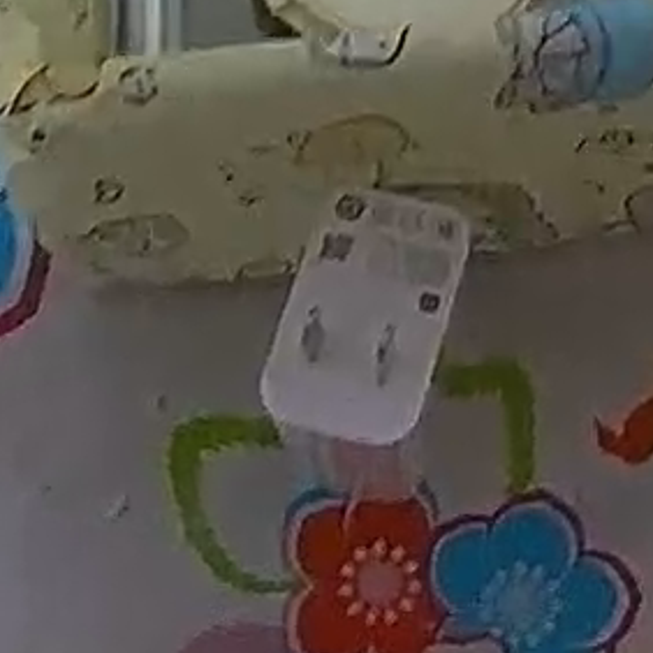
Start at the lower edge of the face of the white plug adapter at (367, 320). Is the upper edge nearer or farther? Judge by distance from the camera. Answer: farther
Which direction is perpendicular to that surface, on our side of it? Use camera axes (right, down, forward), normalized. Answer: [-0.06, -0.32, -0.95]
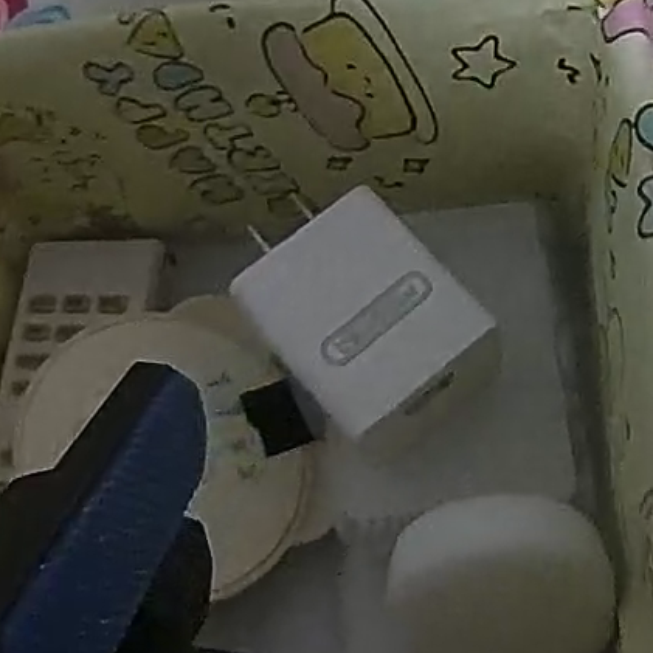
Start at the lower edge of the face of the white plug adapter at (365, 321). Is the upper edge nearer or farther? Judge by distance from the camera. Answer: farther
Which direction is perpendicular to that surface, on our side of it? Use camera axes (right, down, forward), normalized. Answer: [-0.19, -0.37, -0.91]
